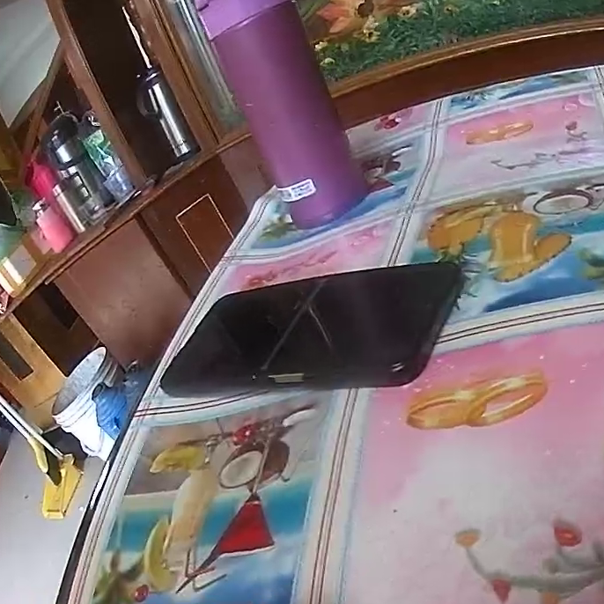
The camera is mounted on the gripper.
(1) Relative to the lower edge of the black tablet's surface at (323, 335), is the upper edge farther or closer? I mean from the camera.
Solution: Farther.
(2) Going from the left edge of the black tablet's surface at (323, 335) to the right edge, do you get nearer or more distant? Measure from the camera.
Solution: Nearer.
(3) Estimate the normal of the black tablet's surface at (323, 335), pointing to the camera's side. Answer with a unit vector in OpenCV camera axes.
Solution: [-0.45, -0.75, -0.49]
